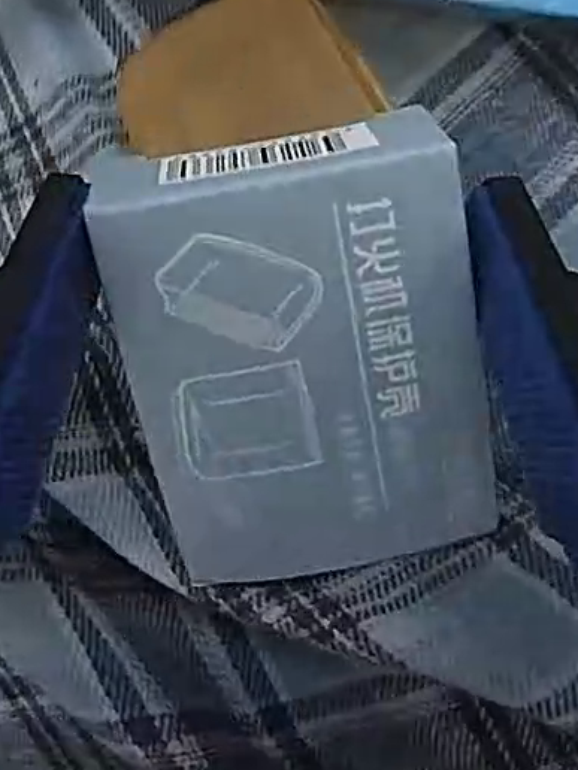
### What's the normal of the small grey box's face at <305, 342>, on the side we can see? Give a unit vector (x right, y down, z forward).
x=-0.04, y=0.46, z=-0.89

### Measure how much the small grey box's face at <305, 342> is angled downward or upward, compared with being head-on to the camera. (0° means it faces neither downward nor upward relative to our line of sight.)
25° downward

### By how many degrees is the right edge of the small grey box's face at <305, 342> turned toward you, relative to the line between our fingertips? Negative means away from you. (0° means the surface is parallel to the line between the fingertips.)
3

